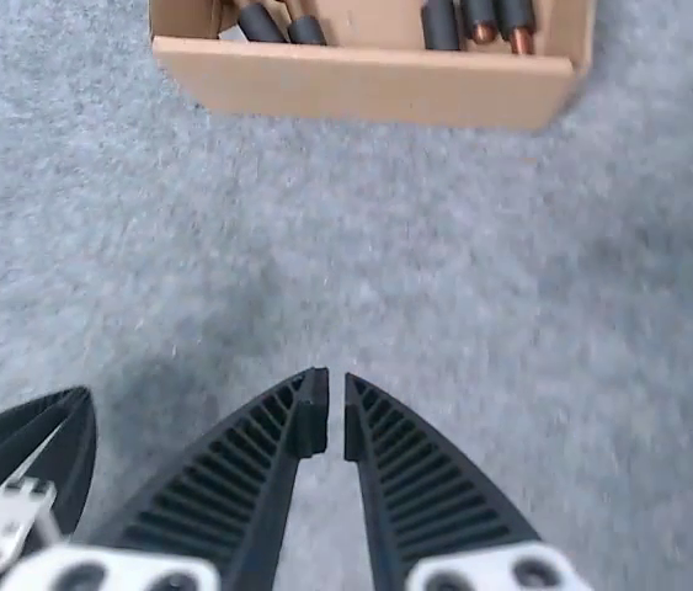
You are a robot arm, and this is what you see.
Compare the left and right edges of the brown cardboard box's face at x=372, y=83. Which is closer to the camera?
Right.
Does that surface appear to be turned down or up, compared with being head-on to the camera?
Down.
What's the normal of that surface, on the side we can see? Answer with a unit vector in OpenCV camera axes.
x=-0.11, y=0.99, z=-0.06
